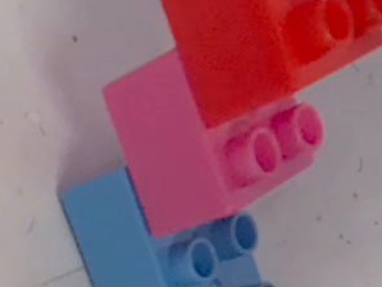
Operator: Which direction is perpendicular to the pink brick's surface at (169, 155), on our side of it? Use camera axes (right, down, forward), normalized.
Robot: x=-0.45, y=0.22, z=-0.87
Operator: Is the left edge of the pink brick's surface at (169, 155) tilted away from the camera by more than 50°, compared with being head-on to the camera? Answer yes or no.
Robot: No
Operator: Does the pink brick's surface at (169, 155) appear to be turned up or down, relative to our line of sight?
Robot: Down
